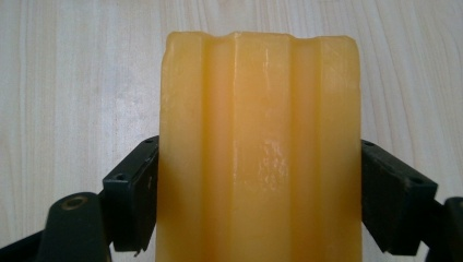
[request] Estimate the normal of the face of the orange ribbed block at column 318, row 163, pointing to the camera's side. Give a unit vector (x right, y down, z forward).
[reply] [-0.02, -0.09, -1.00]
